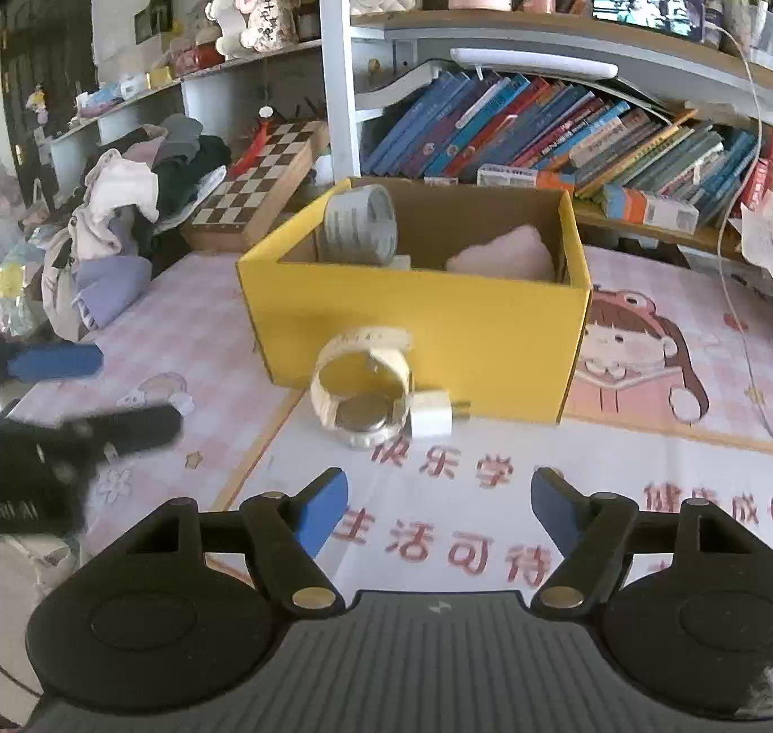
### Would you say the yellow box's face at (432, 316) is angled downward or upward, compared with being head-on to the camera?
Down

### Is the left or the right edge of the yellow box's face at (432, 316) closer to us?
Right

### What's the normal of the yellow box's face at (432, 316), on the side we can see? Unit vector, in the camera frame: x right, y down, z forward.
x=-0.28, y=0.65, z=-0.71

